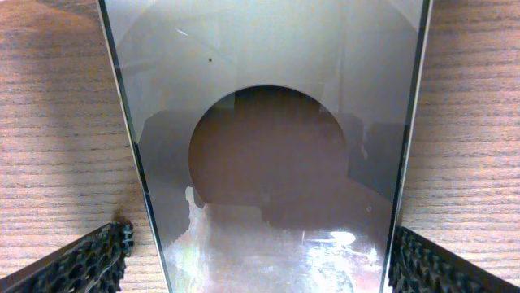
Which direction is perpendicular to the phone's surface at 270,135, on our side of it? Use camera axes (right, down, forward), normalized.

[-0.03, 0.35, -0.94]

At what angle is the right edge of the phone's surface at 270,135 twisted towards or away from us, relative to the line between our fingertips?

1° towards

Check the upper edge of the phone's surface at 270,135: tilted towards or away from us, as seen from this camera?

towards

